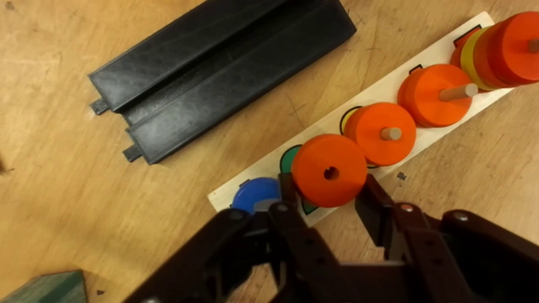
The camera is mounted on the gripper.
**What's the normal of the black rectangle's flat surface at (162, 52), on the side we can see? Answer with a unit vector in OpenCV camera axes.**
x=0.05, y=0.01, z=-1.00

